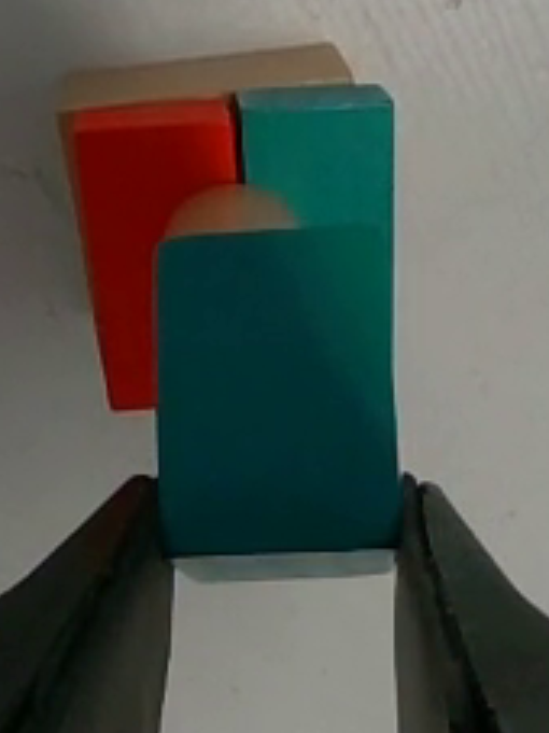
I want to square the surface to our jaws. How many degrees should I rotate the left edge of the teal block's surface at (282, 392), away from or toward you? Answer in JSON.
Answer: {"turn": "none", "degrees": 0}
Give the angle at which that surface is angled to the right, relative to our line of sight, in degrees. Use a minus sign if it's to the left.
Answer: -2
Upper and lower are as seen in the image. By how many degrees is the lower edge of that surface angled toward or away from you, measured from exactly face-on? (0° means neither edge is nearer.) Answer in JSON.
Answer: {"direction": "toward", "degrees": 7}
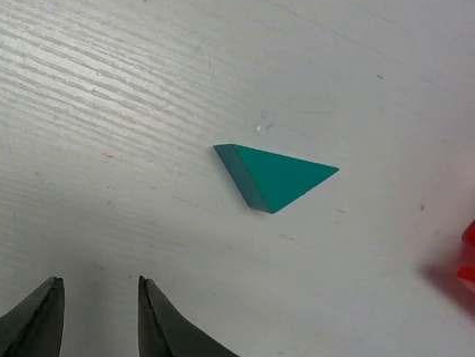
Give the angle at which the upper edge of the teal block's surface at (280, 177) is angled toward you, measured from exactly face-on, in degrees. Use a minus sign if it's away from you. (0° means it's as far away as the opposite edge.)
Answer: 5
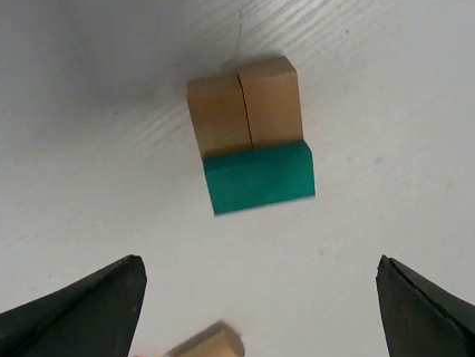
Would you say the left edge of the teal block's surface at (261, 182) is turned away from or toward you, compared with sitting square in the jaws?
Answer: toward
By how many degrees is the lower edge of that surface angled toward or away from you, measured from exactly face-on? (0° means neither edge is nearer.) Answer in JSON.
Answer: {"direction": "away", "degrees": 27}
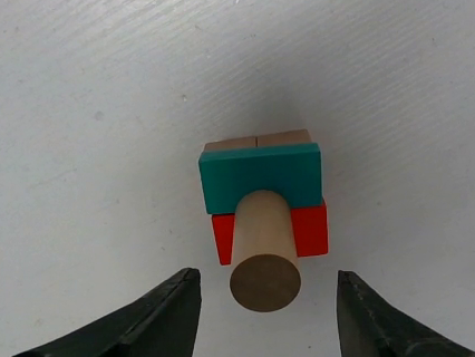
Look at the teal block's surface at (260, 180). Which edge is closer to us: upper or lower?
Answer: the upper edge
